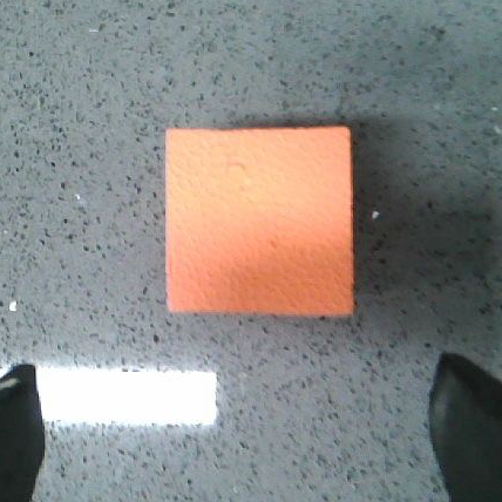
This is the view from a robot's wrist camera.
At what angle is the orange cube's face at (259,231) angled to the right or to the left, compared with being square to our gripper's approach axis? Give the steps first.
Normal (right, down, forward): x=-0.01, y=-0.03, z=-1.00
Fingers: x=-0.02, y=-0.36, z=0.93
Result: Left by 1 degree.

